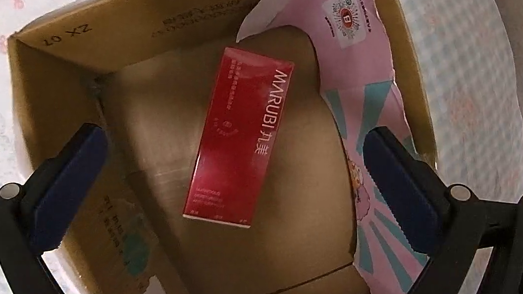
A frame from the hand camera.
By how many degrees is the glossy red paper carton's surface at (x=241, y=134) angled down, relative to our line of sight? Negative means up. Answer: 14
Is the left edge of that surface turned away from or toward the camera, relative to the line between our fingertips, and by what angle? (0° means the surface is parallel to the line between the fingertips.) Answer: toward by 7 degrees
